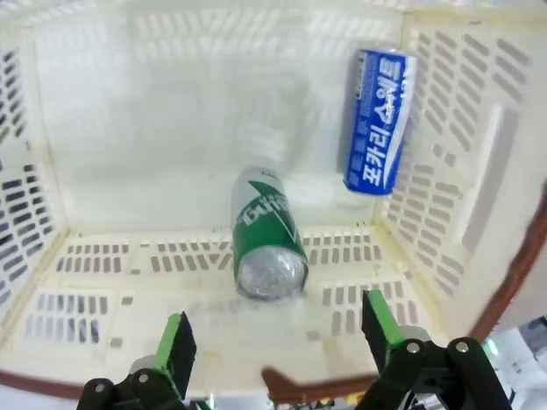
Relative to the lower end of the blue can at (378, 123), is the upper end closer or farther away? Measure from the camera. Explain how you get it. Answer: Ends: upper (386, 51); lower (367, 194)
Axis, lower to upper (right, down, forward): x=0.03, y=-0.87, z=-0.49
Result: closer
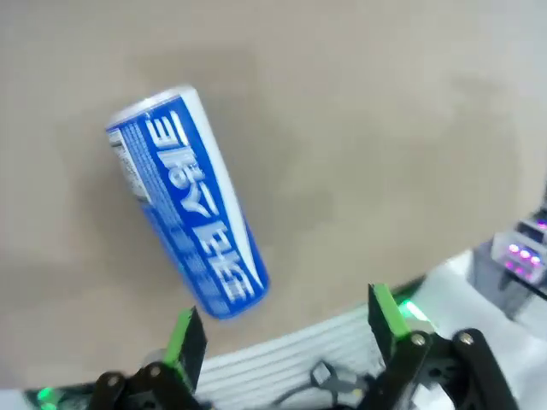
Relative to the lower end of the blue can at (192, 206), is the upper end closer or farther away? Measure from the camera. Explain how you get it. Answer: Ends: upper (145, 99); lower (245, 310)
Axis, lower to upper (right, down, forward): x=-0.32, y=-0.86, z=-0.40
Result: closer
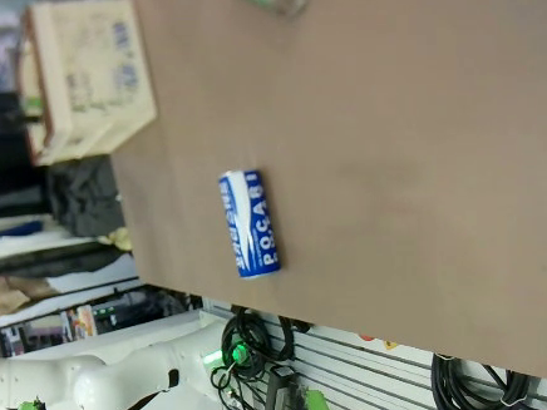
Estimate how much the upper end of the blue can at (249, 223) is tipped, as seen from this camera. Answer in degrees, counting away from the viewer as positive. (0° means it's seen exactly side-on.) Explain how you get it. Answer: Ends: upper (237, 170); lower (261, 276)
Axis, lower to upper (right, down, forward): x=-0.22, y=-0.98, z=0.03
Result: 0
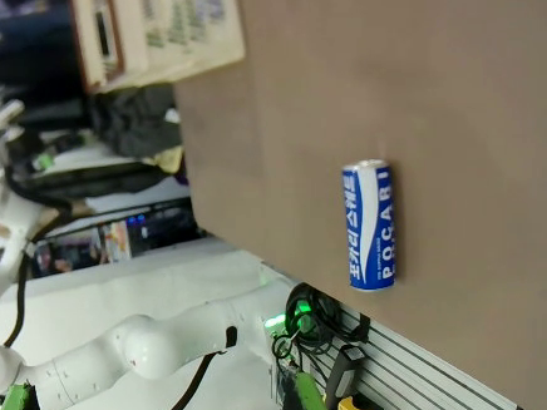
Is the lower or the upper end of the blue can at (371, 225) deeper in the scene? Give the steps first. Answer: Ends: lower (373, 290); upper (366, 160)
Axis, upper to lower (right, down, forward): x=0.11, y=0.98, z=0.17
Result: the lower end
